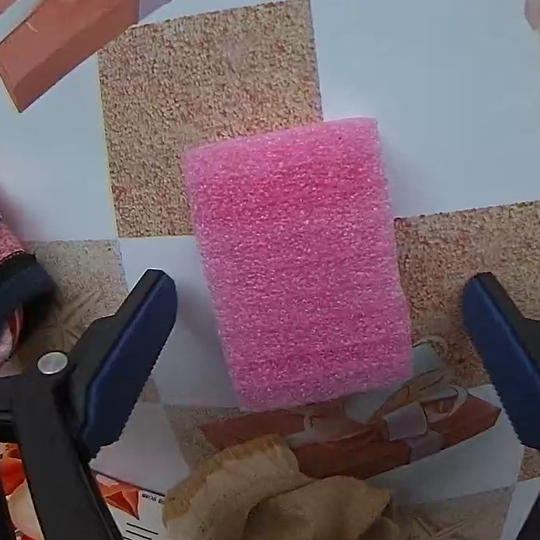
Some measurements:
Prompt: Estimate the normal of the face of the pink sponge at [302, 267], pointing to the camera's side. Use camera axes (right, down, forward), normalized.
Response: x=-0.08, y=0.29, z=-0.95

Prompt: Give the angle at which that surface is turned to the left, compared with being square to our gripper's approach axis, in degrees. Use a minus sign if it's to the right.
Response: -2

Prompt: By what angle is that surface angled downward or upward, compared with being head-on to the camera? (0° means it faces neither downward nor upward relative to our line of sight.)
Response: down by 17 degrees

